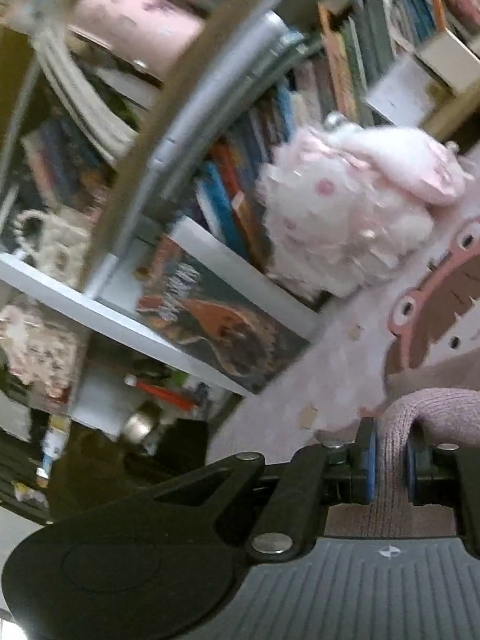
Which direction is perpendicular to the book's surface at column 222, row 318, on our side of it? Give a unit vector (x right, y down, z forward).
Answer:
[-0.40, 0.63, -0.66]
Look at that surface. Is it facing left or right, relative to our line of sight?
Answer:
left
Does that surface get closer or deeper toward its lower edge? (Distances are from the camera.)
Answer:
deeper
